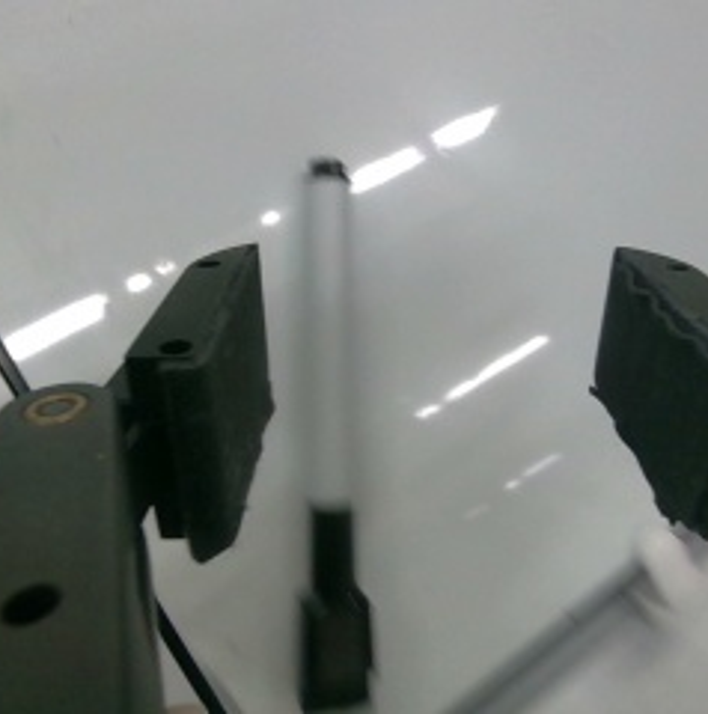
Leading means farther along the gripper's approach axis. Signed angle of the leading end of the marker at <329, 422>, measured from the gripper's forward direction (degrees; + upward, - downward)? 72
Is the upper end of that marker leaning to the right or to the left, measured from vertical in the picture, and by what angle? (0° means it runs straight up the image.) to the left by 1°
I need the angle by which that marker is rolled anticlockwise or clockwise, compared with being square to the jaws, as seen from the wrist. anticlockwise by 1°
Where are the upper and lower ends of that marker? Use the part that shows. <324, 159> and <335, 707>
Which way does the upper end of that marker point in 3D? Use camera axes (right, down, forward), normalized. [-0.02, -1.00, 0.01]
